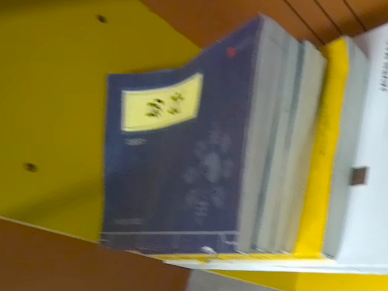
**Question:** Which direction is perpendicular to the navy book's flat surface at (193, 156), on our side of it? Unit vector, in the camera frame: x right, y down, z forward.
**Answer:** [-0.87, -0.27, -0.42]

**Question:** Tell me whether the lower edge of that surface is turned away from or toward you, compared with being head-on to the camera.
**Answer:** Toward

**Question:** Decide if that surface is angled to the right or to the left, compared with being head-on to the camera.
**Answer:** Left

